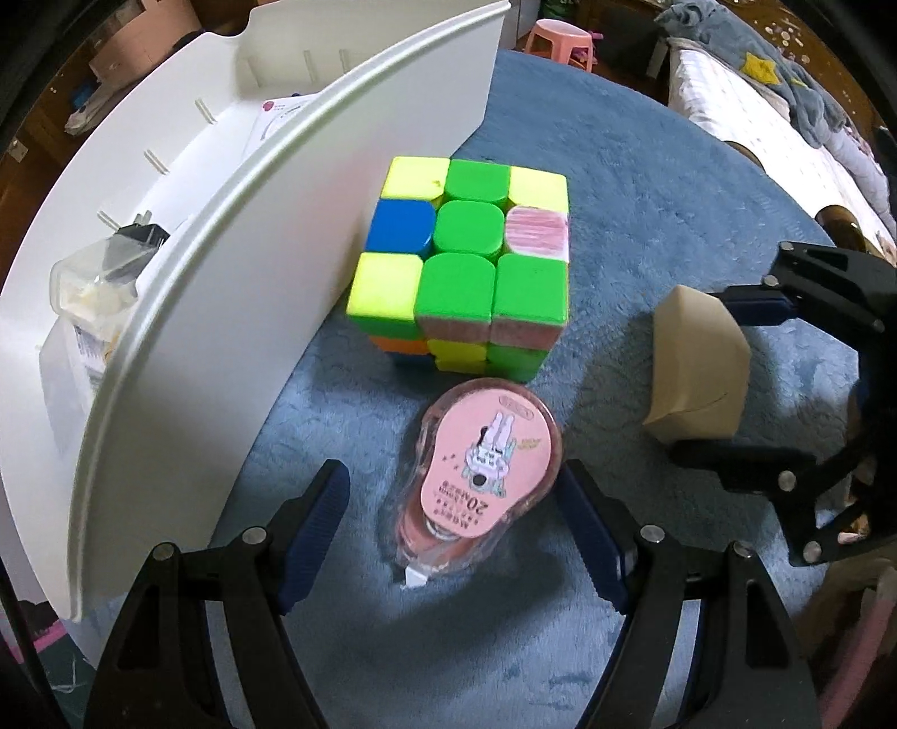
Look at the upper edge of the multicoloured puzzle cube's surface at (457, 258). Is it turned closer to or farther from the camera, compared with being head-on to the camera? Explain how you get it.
Normal (right, down, forward): x=-0.06, y=-0.26, z=-0.96
Result: farther
